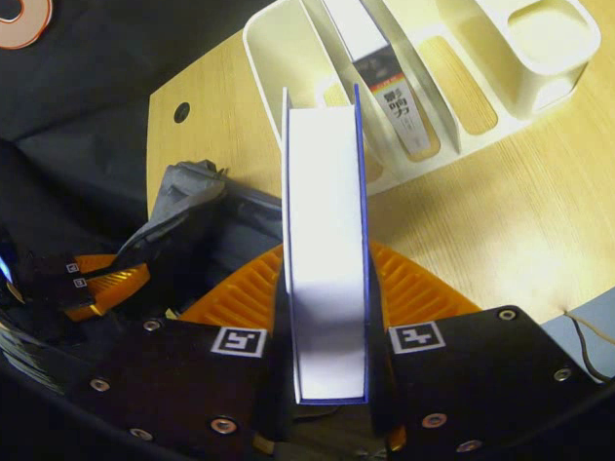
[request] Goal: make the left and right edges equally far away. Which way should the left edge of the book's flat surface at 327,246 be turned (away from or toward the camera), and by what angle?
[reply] Turn it toward the camera by 2 degrees.
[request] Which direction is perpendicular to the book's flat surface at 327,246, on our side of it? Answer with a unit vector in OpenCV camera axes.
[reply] (-0.09, -0.04, -1.00)
